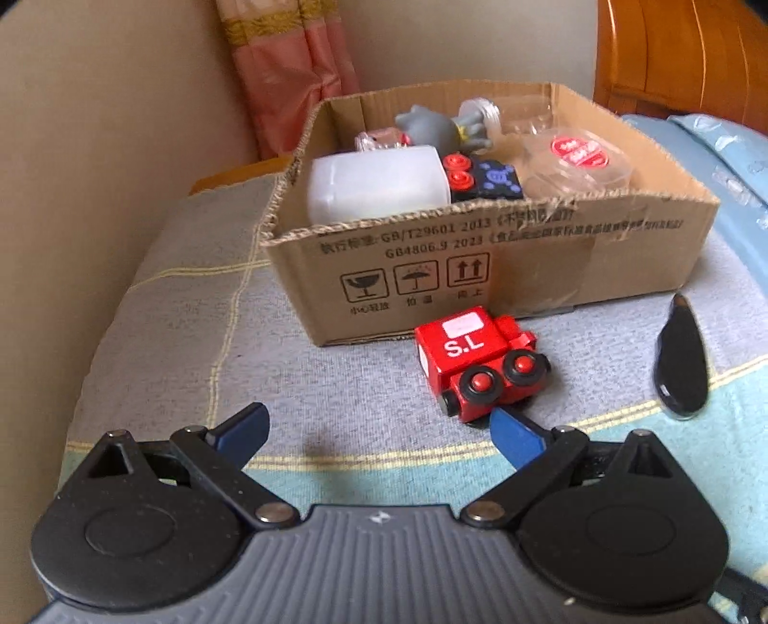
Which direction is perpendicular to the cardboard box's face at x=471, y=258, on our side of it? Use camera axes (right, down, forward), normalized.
[0.07, 0.75, -0.66]

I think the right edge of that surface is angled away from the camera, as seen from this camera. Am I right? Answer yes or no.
yes

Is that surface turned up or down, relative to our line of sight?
down

